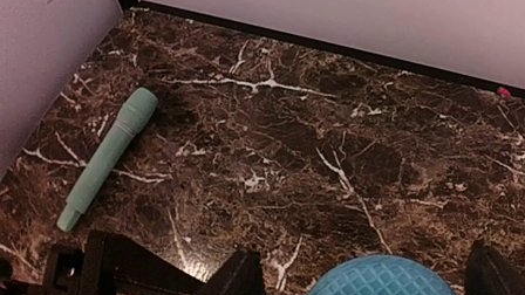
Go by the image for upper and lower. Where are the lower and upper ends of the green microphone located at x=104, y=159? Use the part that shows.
x=61, y=230 and x=150, y=91
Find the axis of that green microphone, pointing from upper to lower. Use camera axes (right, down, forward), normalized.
(-0.46, 0.83, -0.31)
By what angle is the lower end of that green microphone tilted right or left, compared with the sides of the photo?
left by 33 deg
